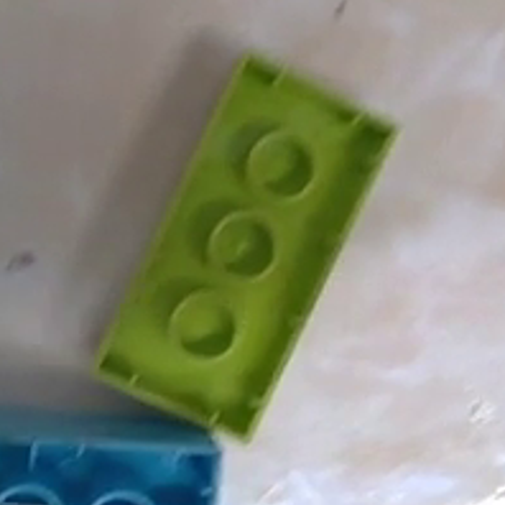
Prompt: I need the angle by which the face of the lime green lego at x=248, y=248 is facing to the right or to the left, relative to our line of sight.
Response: To the right by 8 deg

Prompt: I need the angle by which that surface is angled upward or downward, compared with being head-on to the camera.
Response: Downward by 3 deg

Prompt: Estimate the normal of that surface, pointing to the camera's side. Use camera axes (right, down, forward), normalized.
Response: (0.14, 0.05, -0.99)

